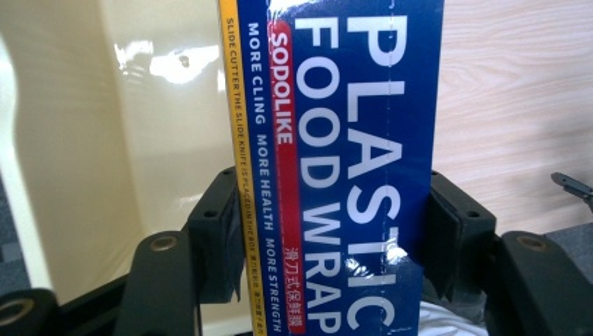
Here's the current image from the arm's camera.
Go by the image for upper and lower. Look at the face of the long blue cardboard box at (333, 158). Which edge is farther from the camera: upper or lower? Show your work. Normal (right, down, forward): [0.03, 0.25, -0.97]
Result: Lower
